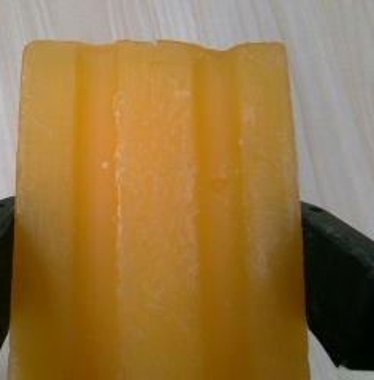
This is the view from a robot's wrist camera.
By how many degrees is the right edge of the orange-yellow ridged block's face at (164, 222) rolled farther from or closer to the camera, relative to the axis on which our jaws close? closer by 2°
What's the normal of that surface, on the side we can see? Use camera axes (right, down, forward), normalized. x=0.18, y=-0.11, z=-0.98
